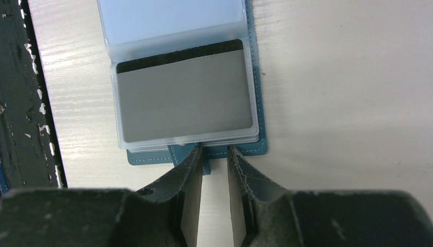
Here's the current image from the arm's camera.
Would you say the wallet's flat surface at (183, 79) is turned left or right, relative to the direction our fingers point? Left.
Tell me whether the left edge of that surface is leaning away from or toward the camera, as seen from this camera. Away.
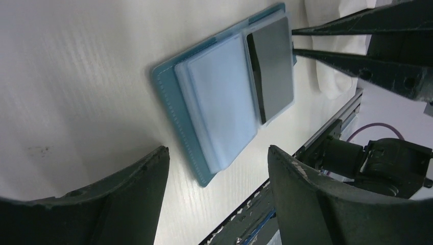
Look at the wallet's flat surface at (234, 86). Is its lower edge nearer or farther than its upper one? Farther.
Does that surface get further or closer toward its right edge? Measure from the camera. Further.
